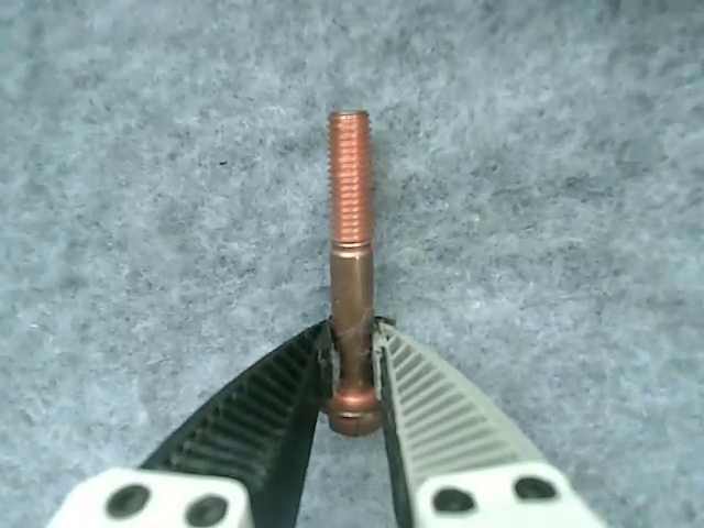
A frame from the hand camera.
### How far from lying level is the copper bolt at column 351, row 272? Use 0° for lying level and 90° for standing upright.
1°

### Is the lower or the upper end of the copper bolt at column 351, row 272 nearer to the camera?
upper

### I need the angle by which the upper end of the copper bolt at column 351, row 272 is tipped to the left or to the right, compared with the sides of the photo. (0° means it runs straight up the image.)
left by 1°

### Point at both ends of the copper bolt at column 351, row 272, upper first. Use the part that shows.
column 349, row 112 and column 354, row 435

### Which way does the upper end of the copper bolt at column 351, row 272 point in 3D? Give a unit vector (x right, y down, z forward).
(-0.02, -0.96, -0.27)

